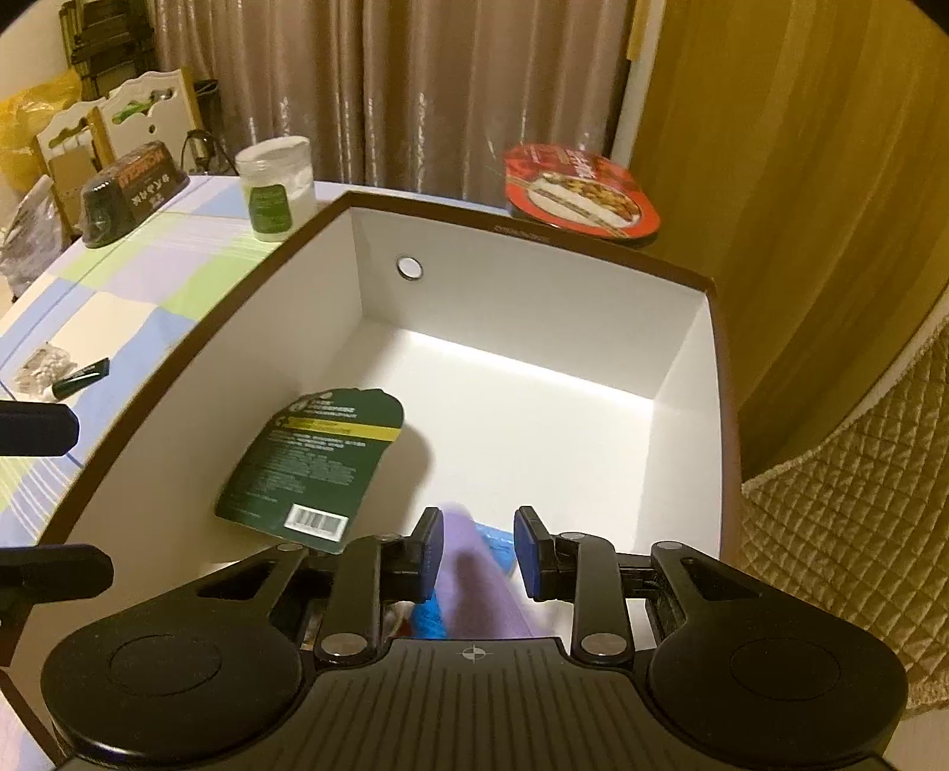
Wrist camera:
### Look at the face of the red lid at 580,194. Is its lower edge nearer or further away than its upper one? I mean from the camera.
nearer

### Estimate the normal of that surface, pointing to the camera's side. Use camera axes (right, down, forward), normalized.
[0.05, -0.64, -0.76]

